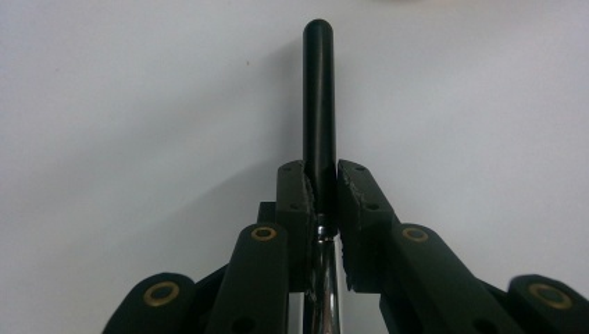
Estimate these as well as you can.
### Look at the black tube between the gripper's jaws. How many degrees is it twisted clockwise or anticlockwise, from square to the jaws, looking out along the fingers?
anticlockwise by 2 degrees

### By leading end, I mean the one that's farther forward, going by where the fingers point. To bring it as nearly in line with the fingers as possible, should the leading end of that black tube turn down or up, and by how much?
turn it down by 67 degrees

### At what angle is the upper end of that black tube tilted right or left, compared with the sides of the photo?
left by 2 degrees

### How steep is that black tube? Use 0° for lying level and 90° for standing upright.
5 degrees

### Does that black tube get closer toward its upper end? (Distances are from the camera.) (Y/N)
N

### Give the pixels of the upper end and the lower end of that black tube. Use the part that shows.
column 316, row 20 and column 324, row 231

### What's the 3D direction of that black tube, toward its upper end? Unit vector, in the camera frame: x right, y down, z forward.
x=-0.03, y=-0.99, z=0.10

